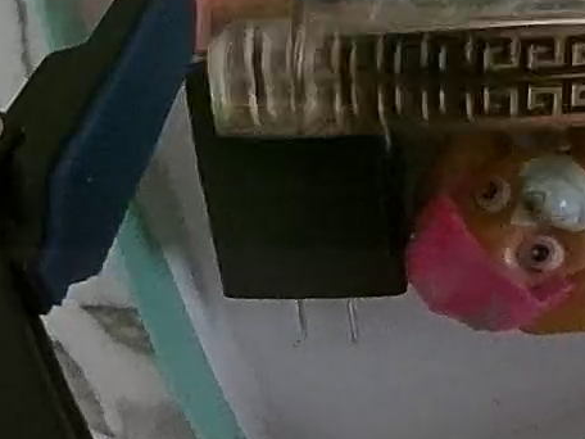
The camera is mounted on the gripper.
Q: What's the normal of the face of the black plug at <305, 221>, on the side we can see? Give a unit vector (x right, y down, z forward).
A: [-0.21, 0.32, -0.92]
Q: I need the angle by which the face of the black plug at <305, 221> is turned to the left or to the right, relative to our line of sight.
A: left by 12 degrees
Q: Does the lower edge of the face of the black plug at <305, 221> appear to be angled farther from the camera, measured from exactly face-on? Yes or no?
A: yes
